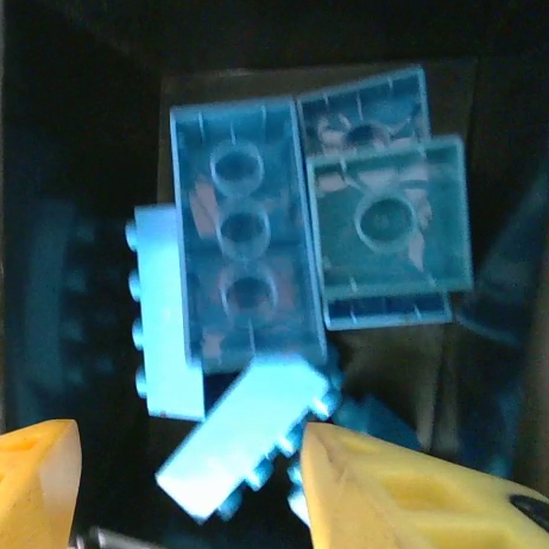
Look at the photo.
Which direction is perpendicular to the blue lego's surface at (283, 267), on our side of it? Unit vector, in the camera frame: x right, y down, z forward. [-0.07, 0.01, -1.00]
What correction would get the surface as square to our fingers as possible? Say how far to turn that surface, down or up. Turn it 26° down.
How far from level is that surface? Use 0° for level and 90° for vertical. 10°.
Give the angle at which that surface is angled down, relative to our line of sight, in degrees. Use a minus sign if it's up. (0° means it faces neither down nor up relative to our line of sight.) 0
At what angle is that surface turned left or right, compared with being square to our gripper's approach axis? 16° left.
